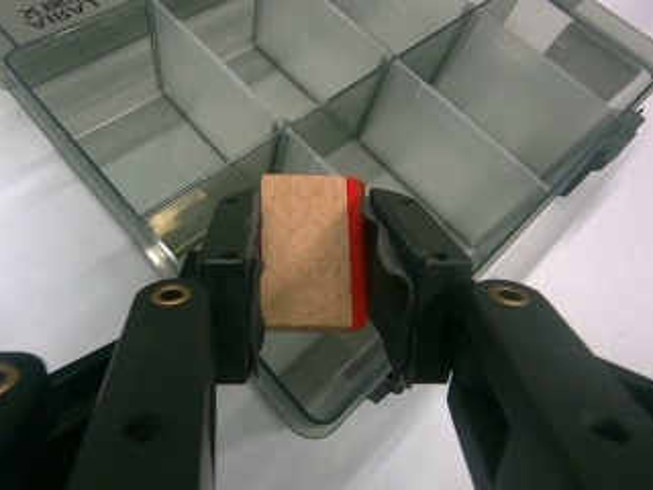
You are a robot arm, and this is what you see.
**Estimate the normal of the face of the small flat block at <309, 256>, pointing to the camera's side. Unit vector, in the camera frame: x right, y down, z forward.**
[0.12, -0.28, -0.95]

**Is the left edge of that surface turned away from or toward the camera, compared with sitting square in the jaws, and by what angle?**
toward the camera by 2°

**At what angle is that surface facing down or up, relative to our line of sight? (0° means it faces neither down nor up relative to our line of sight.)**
up by 15°

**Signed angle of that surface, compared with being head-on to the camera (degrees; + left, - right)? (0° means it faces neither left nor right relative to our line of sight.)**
-5

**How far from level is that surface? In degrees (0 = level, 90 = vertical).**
11°

